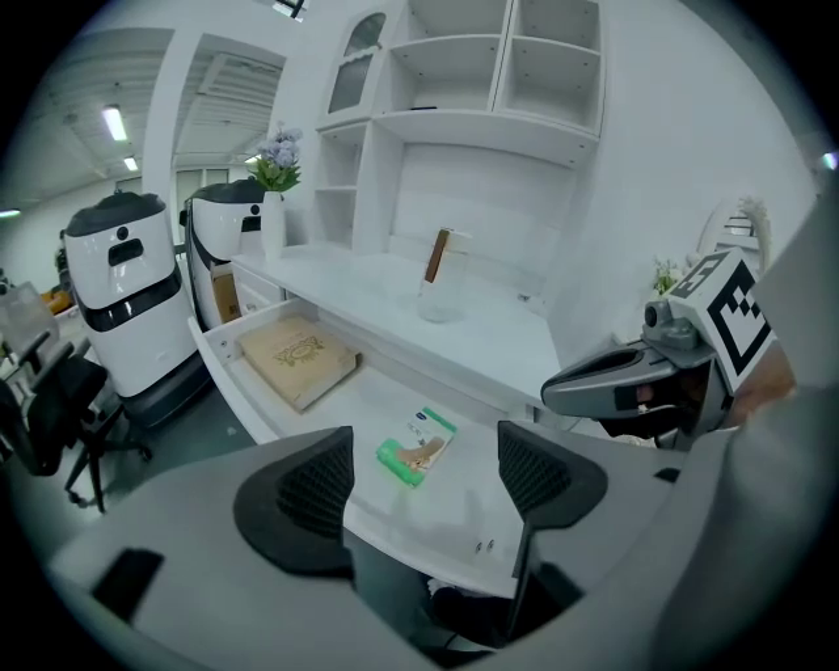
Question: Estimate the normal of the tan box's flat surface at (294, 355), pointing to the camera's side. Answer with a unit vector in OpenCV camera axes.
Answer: [0.20, -0.82, -0.54]

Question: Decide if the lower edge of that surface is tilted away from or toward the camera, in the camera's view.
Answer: Toward the camera.

